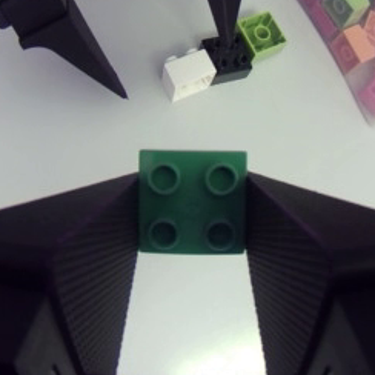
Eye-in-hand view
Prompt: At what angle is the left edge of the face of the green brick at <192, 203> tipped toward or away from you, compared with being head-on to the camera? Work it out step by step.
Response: Normal (right, down, forward): x=-0.05, y=0.20, z=-0.98
Result: 2 degrees away from me

